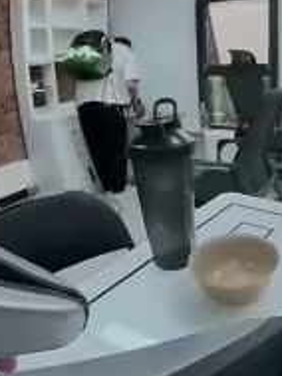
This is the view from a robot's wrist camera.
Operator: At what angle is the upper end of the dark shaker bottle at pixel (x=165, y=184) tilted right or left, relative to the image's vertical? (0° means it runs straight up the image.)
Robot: Left by 6°
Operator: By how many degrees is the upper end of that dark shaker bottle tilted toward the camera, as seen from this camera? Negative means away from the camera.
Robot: 20
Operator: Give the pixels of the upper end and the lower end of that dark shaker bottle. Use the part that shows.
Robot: (x=158, y=98) and (x=176, y=270)
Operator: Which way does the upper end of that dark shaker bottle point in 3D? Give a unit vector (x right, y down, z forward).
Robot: x=-0.12, y=-0.94, z=-0.31
